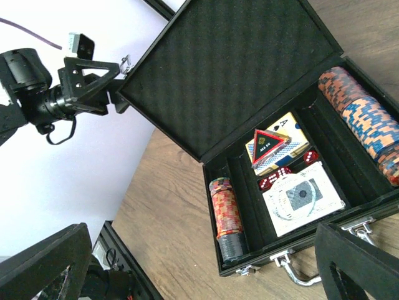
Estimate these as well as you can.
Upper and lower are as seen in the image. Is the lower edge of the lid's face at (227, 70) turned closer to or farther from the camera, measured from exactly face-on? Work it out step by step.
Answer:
Normal (right, down, forward): x=-0.14, y=0.56, z=-0.82
Result: farther
